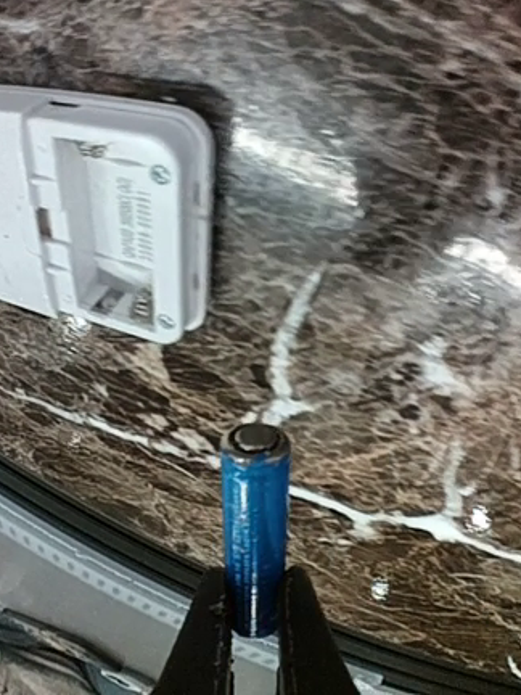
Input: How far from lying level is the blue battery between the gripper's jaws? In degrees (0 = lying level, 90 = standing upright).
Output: 21°.
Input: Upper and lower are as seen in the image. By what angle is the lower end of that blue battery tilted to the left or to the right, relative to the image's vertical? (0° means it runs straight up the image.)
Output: 0°.
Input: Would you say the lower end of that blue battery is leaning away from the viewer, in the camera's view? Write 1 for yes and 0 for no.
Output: 1
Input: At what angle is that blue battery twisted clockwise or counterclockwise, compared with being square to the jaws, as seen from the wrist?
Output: 0°.
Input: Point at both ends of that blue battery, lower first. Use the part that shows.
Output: (255, 636) and (255, 423)
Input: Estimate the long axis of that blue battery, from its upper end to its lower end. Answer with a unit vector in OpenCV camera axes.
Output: x=0.00, y=0.94, z=0.35
